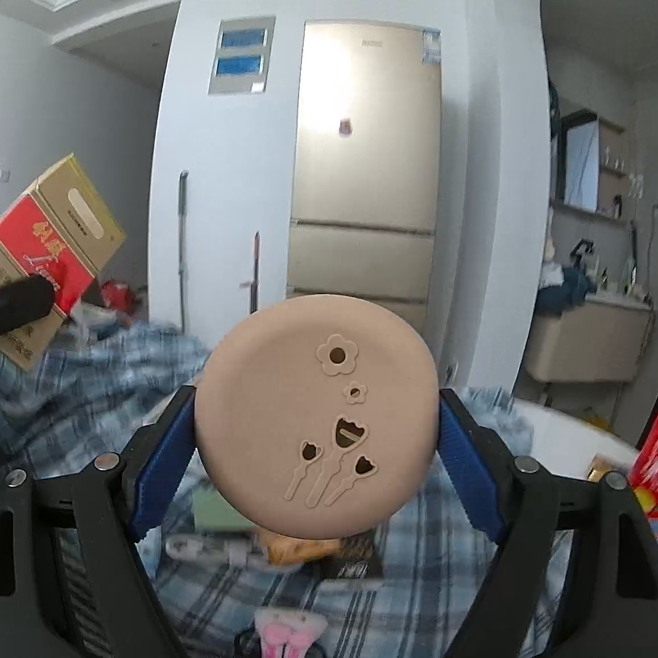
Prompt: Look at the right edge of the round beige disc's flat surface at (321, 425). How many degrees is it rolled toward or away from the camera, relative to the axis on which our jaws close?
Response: 1° toward.

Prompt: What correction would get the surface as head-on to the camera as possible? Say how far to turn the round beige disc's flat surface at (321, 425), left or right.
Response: 0°.

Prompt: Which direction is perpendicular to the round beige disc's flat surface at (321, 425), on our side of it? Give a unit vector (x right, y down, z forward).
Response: (0.03, -0.27, -0.96)

